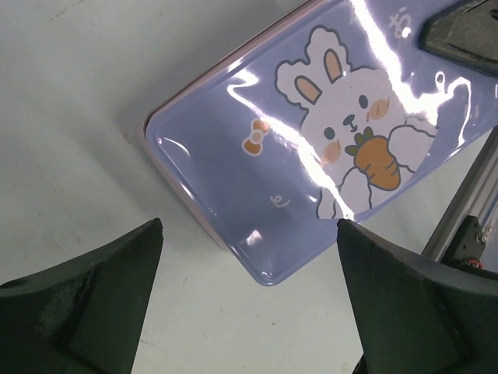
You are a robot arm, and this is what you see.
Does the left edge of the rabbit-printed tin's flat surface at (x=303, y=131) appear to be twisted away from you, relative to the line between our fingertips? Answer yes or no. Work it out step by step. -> Normal (right, down, forward): [0.24, 0.29, -0.93]
Line between the fingertips: [1.00, -0.01, -0.01]
Result: no
